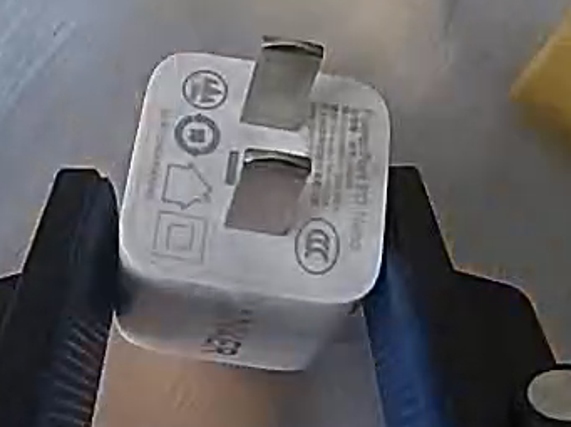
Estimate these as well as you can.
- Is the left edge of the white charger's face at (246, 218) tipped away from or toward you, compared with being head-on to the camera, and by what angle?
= Toward by 3°
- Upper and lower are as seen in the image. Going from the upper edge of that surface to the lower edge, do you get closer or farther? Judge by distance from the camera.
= Closer
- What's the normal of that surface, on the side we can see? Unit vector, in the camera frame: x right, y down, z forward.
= x=0.09, y=-0.33, z=-0.94
